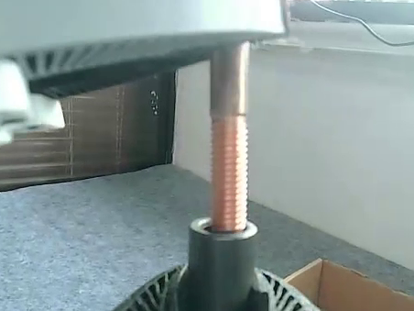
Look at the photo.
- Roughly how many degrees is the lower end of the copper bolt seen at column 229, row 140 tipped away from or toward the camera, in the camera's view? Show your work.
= Ends: lower column 229, row 231; upper column 229, row 43
Axis, upper to lower (right, down, forward): [0.01, 0.99, 0.15]
Result: away from the camera by 7°
